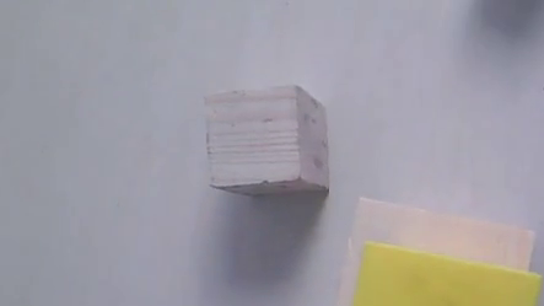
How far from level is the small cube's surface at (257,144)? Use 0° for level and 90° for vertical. 1 degree.
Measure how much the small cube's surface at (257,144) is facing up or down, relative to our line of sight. 12 degrees up.
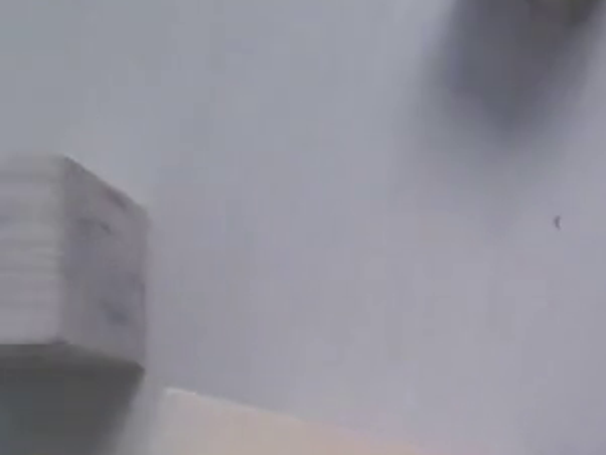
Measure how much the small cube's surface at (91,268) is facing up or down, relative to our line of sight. 6 degrees up.
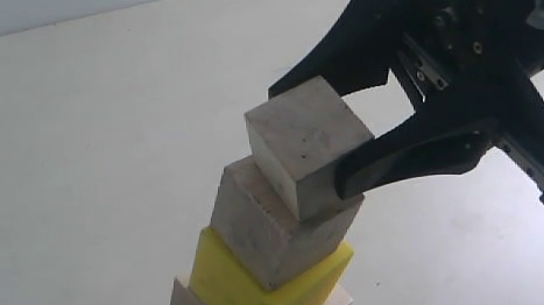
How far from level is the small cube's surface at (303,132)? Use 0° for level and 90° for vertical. 22 degrees.
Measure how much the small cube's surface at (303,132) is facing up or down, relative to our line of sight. 33 degrees up.
